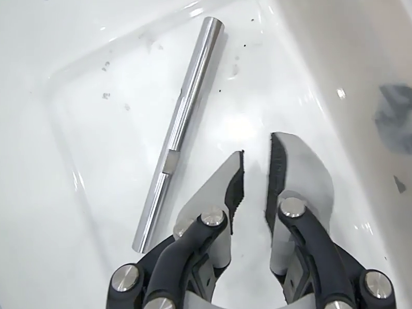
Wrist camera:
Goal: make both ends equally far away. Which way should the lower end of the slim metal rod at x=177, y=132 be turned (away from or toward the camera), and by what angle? turn it toward the camera by 1 deg
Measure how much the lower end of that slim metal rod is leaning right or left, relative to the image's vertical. left by 18 deg
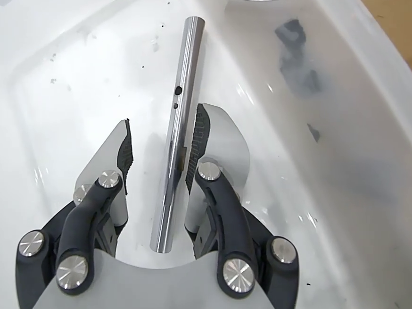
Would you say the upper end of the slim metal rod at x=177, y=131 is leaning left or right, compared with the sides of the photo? right
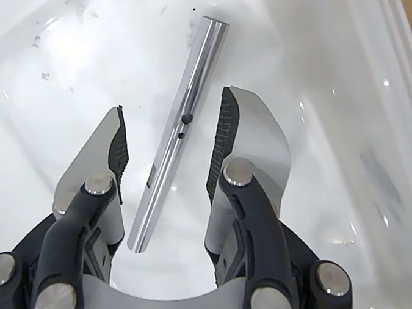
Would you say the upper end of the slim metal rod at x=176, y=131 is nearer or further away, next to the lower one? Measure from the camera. nearer
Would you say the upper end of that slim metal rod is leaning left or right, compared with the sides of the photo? right
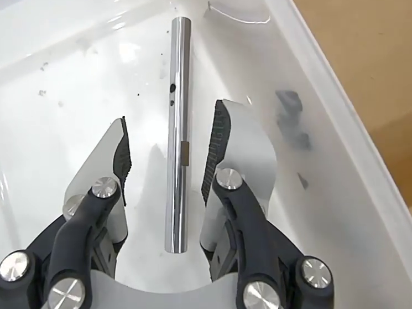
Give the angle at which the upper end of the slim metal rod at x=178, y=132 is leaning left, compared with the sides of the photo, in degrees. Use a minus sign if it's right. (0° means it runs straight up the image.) -1
